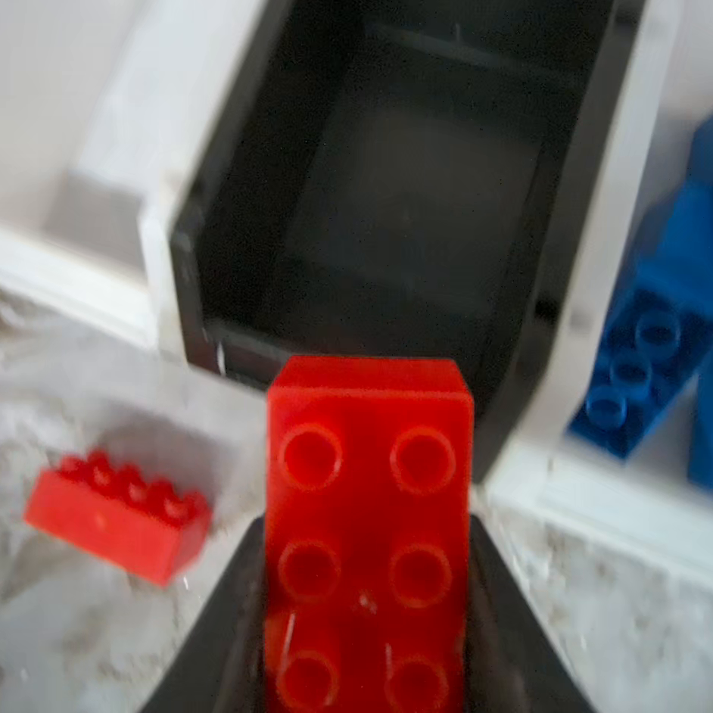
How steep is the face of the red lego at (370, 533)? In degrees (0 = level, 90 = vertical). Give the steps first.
Normal (right, down, forward): (-0.04, 0.16, -0.99)
Up: (-0.16, -0.02, -0.99)
Result: 12 deg
